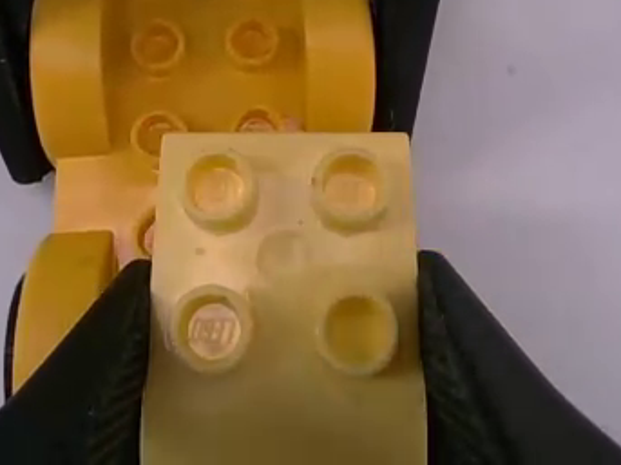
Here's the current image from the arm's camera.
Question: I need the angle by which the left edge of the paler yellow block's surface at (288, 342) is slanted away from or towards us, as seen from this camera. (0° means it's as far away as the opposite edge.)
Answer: 0 deg.

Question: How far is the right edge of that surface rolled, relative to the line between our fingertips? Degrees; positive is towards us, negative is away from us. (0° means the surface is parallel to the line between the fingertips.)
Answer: 0

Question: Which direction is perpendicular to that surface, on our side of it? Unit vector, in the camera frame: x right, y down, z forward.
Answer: [0.03, -0.09, -1.00]

